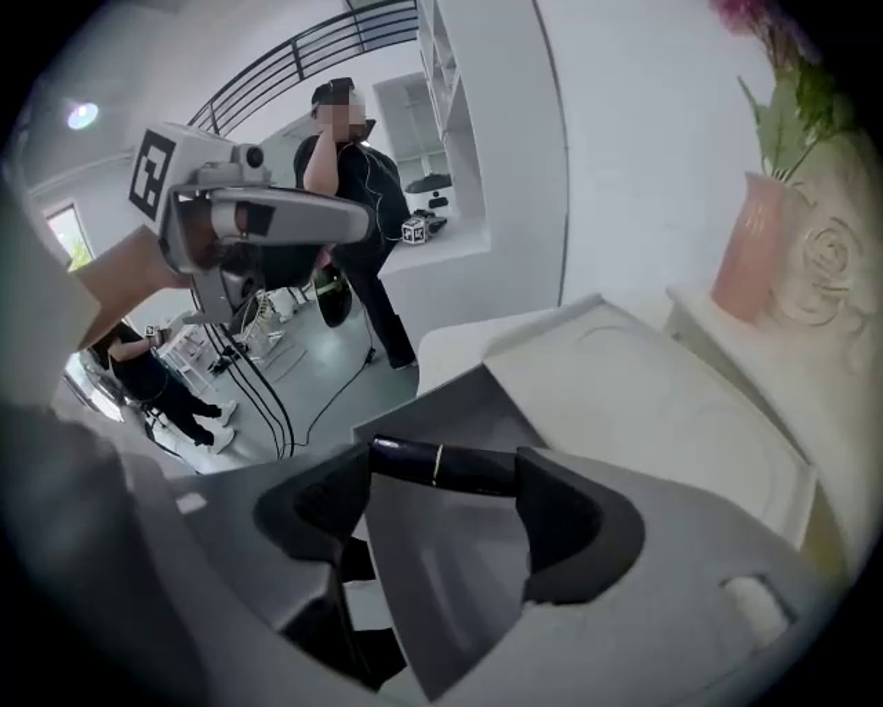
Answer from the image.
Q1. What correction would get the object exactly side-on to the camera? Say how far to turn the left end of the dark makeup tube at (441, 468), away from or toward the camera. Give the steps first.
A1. Ends: left (367, 452); right (516, 477)
Axis, right to left (right, down, forward): (-0.98, -0.11, 0.13)
Result: turn it toward the camera by 4°

